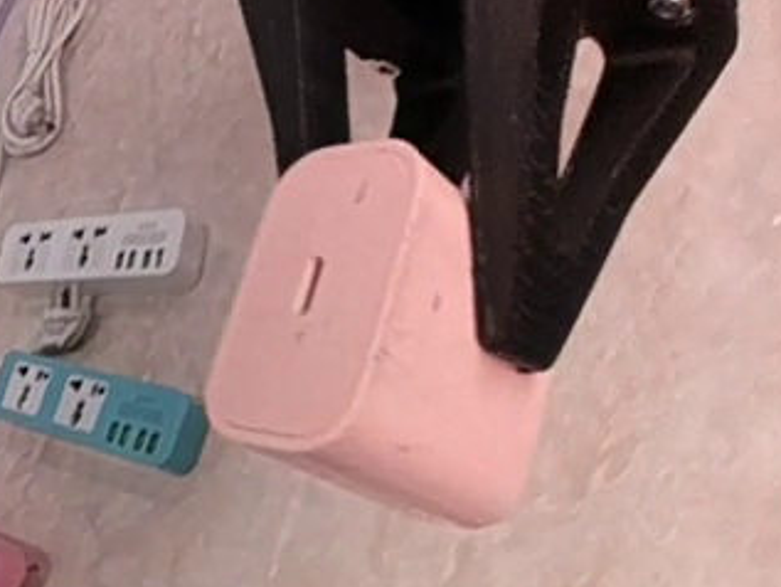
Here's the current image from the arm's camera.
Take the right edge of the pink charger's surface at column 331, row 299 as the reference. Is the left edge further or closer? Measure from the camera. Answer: Further
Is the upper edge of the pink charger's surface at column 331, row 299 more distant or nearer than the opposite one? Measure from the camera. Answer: More distant
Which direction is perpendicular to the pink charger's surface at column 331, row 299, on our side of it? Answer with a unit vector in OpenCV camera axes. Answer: [-0.50, -0.31, -0.81]
